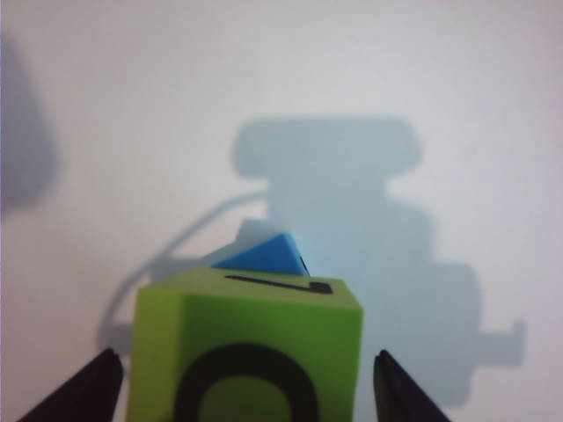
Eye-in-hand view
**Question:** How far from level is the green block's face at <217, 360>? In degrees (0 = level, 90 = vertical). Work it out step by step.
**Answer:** Normal (right, down, forward): [-0.09, 0.00, -1.00]
Up: [-0.08, -0.05, -1.00]
Result: 3 degrees

